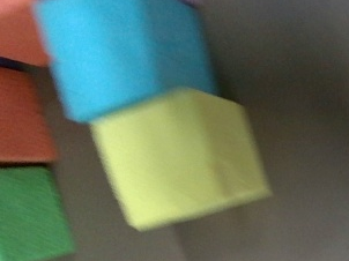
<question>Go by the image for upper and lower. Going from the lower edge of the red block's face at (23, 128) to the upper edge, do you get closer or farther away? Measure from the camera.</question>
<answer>Farther away.</answer>
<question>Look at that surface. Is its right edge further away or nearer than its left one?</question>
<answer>Further away.</answer>
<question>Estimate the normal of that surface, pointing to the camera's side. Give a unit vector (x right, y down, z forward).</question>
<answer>x=0.83, y=-0.29, z=-0.47</answer>
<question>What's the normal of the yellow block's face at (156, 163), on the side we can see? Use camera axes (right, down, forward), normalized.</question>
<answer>x=-0.50, y=-0.07, z=-0.86</answer>
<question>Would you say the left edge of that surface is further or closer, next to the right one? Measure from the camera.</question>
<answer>Further.</answer>
